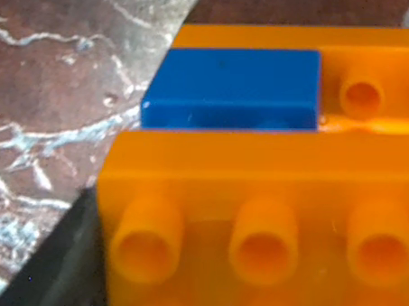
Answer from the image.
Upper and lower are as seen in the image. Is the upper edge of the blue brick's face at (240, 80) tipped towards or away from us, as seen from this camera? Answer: away
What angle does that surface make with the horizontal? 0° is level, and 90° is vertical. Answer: 85 deg
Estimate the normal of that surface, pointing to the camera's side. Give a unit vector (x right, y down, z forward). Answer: x=-0.08, y=-0.77, z=-0.64
